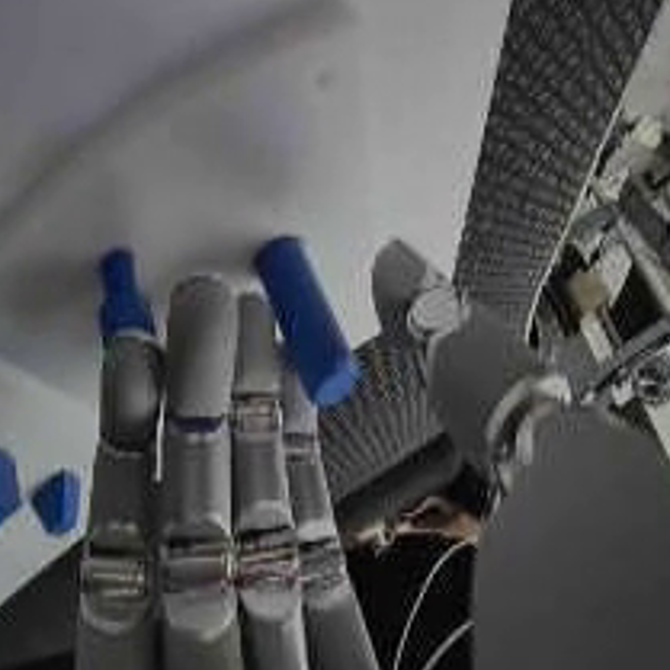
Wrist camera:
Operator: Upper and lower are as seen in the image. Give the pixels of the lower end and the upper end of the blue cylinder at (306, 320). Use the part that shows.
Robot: (339, 398) and (273, 240)
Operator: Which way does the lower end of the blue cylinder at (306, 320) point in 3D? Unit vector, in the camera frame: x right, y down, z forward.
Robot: x=0.41, y=0.76, z=-0.50
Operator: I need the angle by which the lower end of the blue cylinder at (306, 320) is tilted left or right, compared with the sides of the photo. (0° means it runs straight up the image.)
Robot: right by 22°
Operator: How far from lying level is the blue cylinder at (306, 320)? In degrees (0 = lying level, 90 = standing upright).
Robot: 86°
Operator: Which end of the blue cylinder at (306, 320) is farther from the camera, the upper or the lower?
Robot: upper
